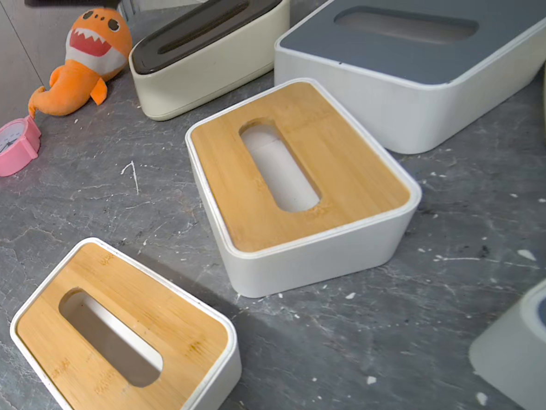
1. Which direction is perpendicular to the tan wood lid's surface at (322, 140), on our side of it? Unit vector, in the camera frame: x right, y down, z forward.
(-0.05, -0.66, -0.75)
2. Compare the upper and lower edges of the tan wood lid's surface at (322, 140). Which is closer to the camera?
The lower edge
